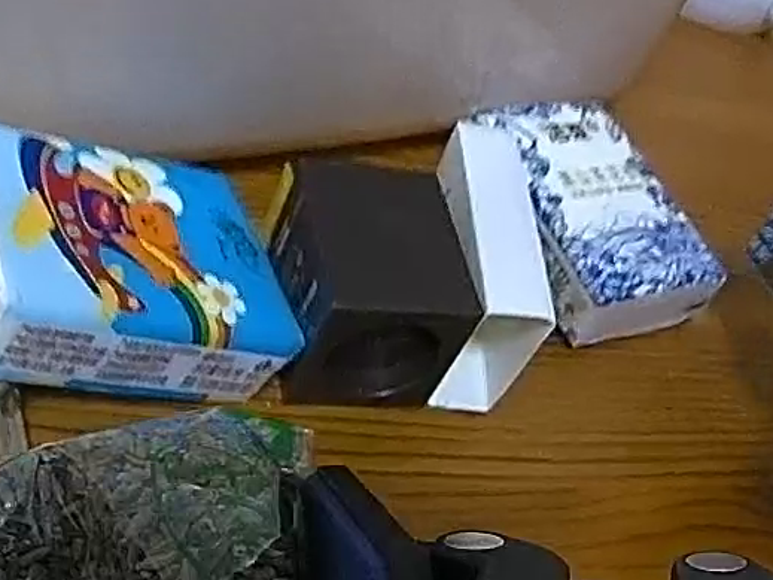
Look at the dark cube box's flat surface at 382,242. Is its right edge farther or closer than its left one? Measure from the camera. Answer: farther
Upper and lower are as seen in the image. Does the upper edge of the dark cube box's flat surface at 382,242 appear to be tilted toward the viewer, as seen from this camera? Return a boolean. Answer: false
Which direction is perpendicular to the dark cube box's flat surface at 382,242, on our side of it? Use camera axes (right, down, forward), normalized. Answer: x=0.35, y=-0.64, z=-0.68
